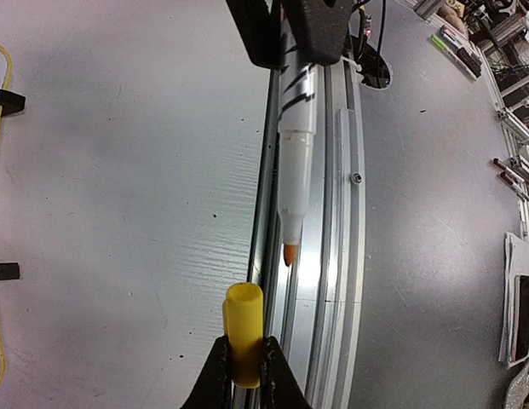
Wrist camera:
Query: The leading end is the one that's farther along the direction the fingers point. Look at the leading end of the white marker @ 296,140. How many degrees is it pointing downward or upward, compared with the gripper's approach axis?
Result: up by 74°
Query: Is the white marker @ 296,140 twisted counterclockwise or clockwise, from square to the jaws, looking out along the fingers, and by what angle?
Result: CW by 1°
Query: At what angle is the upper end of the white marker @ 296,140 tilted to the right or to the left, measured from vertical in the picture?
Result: right by 1°
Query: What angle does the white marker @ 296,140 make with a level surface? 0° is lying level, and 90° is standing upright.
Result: 24°
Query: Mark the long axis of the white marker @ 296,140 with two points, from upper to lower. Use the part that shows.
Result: 295,14 and 291,265
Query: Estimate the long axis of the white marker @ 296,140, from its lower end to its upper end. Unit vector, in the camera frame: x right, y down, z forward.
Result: (0.02, -0.98, -0.18)
